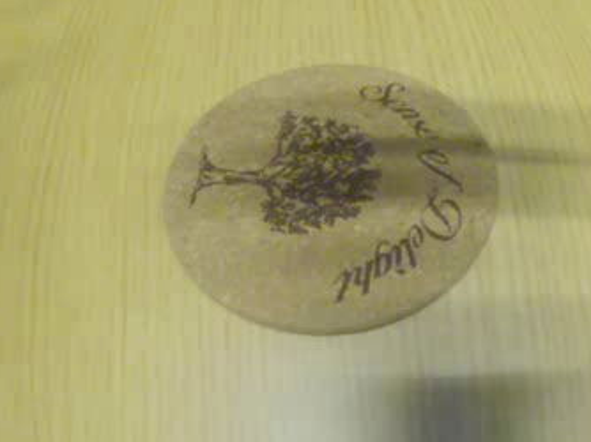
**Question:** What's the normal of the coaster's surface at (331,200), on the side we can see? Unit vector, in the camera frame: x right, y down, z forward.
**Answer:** [-0.16, -0.40, -0.90]

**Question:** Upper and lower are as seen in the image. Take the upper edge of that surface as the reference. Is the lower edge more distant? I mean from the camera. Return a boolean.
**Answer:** False

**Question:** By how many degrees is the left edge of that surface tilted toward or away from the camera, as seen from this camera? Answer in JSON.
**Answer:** {"direction": "away", "degrees": 6}

